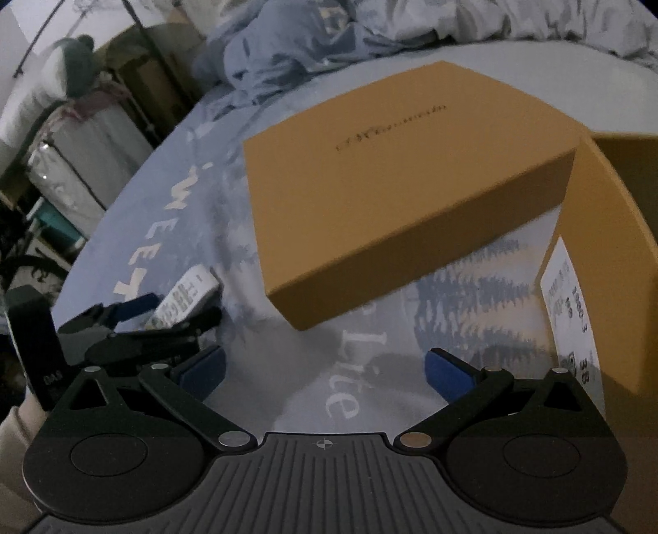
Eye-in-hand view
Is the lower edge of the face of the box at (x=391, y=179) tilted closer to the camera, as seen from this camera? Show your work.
Normal (right, down, forward): [-0.33, -0.57, -0.75]
Result: yes
